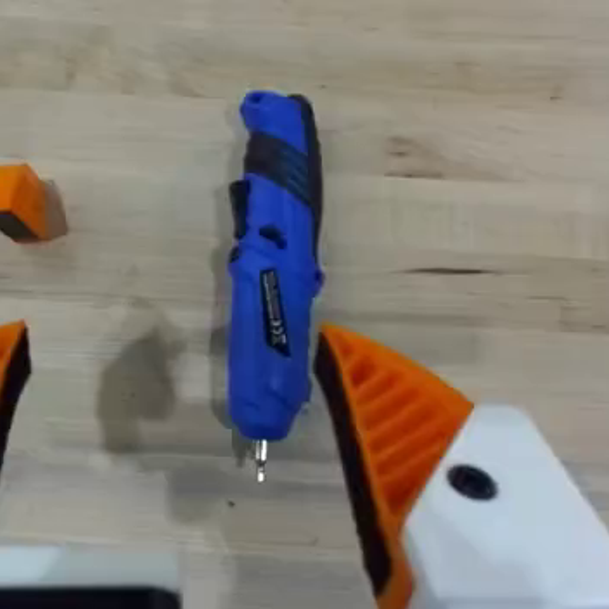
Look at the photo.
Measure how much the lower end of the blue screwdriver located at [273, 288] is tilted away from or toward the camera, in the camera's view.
toward the camera by 10 deg

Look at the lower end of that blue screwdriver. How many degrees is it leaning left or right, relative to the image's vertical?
left by 3 deg

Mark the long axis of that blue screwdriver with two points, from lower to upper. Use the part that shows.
[262, 481] and [285, 92]

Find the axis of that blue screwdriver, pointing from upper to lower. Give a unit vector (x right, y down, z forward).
(-0.05, 0.99, -0.14)

